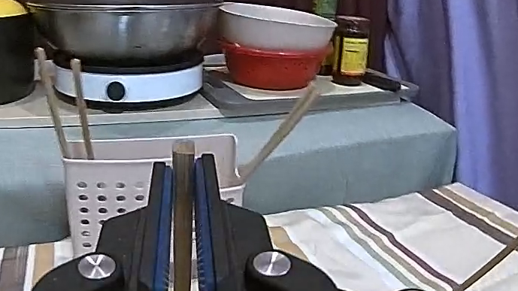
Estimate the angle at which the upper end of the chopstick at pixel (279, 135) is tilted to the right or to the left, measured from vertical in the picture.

40 degrees to the right.

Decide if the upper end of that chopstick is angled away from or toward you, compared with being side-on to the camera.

Toward me.

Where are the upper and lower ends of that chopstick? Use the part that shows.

(318, 87) and (239, 182)

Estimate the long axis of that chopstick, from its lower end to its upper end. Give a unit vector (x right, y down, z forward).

(0.57, -0.69, -0.44)

